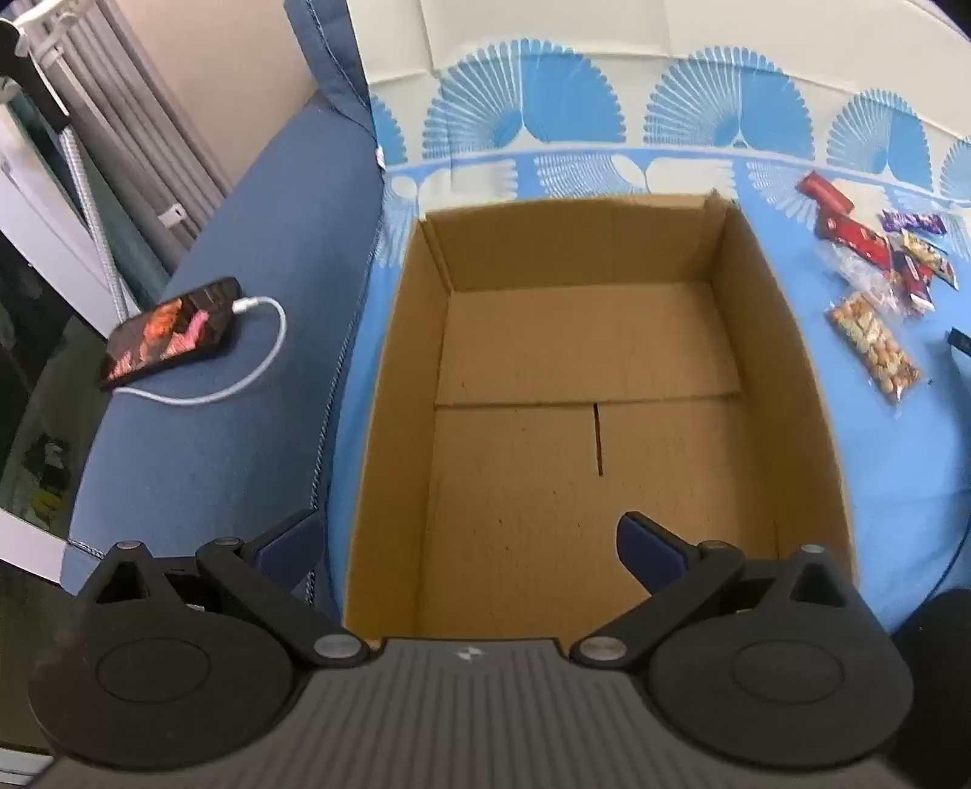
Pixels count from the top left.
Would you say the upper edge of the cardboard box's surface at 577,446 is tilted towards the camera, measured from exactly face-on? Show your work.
Normal (right, down, forward): [-0.17, -0.50, -0.85]
Result: nope
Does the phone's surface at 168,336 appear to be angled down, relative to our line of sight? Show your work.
Normal (right, down, forward): [-0.11, -0.51, -0.86]
Result: nope
